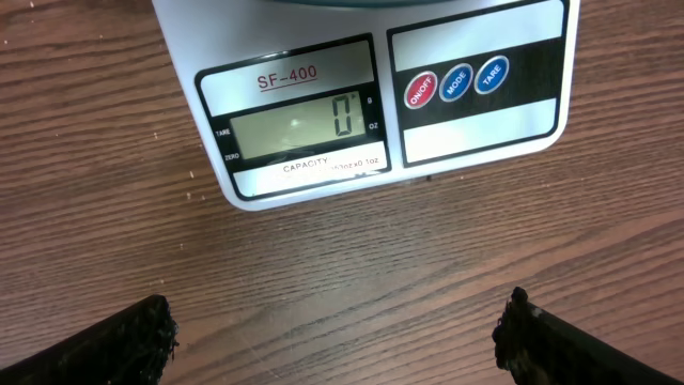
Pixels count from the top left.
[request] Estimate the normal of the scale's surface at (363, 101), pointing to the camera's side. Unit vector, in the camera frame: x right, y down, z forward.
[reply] x=0.07, y=0.44, z=-0.90
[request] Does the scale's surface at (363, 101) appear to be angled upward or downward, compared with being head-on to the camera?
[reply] downward
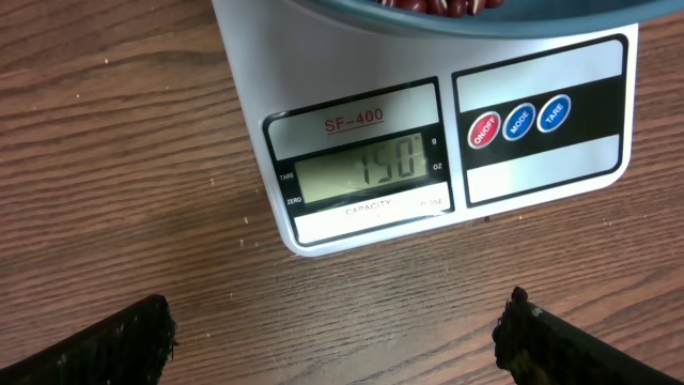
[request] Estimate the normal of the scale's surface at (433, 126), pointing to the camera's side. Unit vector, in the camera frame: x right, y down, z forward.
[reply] x=0.06, y=0.30, z=-0.95
